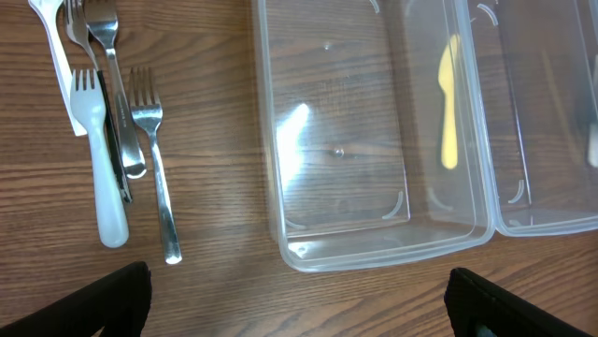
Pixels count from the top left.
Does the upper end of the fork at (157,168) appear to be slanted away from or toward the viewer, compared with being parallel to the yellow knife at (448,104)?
Away
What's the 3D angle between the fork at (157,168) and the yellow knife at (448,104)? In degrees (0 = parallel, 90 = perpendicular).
11 degrees
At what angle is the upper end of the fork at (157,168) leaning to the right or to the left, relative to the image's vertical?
Left by 10 degrees
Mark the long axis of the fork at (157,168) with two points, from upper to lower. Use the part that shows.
(139,68) and (174,263)
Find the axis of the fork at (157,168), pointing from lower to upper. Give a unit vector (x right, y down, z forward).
(-0.19, -0.98, 0.03)
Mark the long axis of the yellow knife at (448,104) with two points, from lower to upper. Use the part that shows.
(450,168) and (446,36)
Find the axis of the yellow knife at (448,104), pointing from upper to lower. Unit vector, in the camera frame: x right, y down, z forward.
(0.09, 0.99, 0.12)
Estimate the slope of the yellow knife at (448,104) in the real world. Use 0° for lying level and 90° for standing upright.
13 degrees
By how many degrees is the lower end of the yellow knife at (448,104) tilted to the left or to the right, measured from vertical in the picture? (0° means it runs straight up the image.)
Right by 2 degrees
